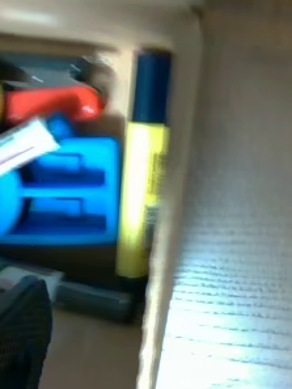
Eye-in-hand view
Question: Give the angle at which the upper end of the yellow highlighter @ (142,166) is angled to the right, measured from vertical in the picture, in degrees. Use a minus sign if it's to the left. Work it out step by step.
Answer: Ends: upper (154,49); lower (131,285)
Result: 5

